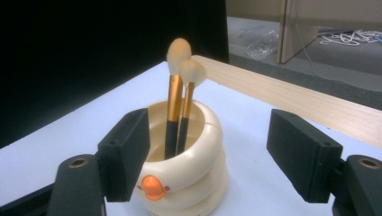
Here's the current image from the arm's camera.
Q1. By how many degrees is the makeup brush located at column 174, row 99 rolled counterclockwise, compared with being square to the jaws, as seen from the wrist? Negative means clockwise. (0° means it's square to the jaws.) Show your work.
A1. Ends: upper column 178, row 38; lower column 169, row 159
Axis, lower to upper (right, down, forward): x=0.09, y=-0.99, z=-0.13
Fingers: x=-0.01, y=-0.31, z=0.95
Result: -5

